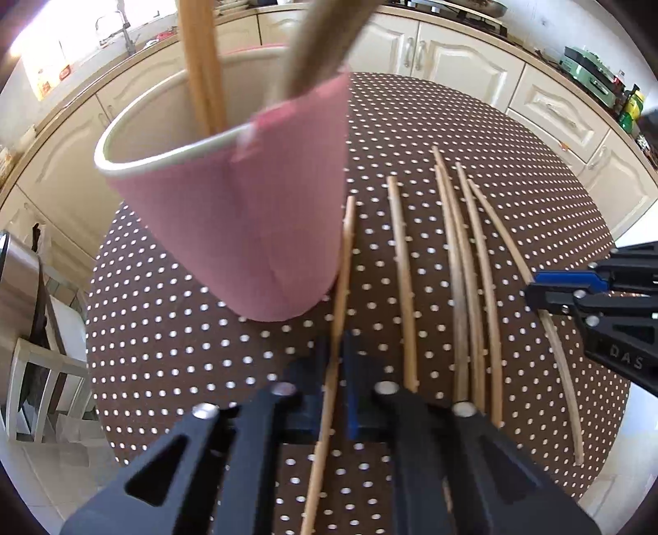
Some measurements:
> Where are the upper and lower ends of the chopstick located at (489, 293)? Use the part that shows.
(456, 162) and (494, 427)
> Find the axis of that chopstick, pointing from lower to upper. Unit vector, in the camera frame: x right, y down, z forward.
(0.10, -0.89, 0.45)
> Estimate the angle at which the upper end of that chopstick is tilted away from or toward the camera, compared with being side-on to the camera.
26 degrees away
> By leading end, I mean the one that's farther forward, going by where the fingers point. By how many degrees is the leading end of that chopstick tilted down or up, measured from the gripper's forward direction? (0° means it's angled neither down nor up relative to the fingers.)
50 degrees up
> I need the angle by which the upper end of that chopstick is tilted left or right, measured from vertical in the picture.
8 degrees left
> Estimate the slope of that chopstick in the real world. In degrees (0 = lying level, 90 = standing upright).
0 degrees
